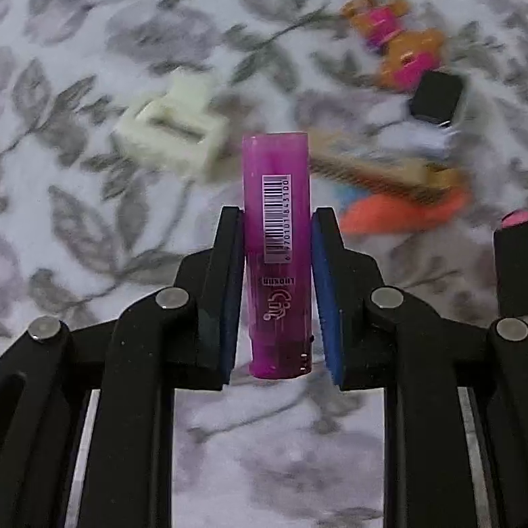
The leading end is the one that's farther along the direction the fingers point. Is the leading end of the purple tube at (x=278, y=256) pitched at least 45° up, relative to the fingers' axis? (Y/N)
Y

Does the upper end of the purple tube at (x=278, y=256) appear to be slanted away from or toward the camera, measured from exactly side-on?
toward the camera

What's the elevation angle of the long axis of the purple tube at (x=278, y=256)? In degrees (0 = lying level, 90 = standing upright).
23°

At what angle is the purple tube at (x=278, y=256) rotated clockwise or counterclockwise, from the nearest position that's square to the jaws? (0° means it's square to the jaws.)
counterclockwise by 2°

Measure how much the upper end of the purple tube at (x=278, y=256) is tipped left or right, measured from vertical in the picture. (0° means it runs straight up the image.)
left by 1°

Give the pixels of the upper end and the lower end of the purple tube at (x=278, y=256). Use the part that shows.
(x=275, y=133) and (x=281, y=378)

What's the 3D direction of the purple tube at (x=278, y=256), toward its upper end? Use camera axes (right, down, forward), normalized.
[-0.03, -0.97, -0.25]

